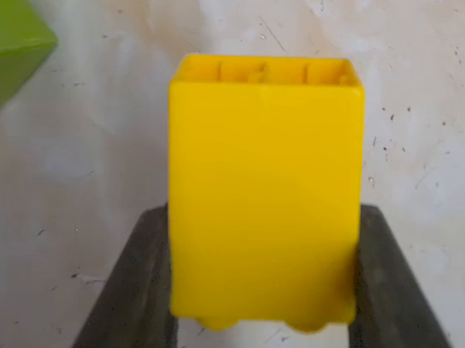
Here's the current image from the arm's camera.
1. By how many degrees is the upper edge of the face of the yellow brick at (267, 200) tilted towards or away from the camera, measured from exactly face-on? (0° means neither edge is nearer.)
30 degrees towards
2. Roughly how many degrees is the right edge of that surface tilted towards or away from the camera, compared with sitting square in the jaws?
2 degrees towards
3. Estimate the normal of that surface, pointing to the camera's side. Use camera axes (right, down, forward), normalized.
[-0.08, 0.47, -0.88]
